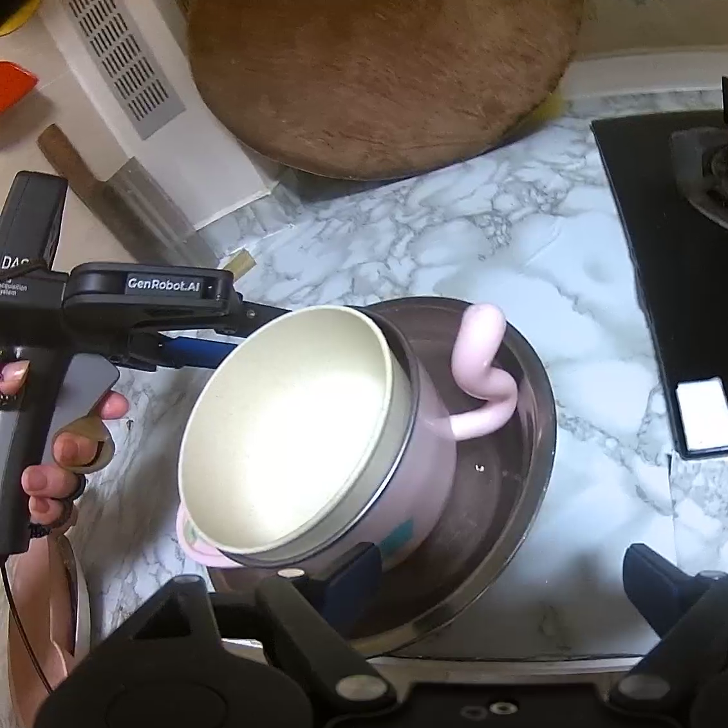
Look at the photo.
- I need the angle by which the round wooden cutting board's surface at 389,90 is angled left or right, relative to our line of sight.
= left by 6°
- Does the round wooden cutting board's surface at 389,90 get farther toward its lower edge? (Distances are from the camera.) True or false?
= true
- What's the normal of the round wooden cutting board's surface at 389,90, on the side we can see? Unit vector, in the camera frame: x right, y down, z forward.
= [-0.08, 0.77, -0.63]
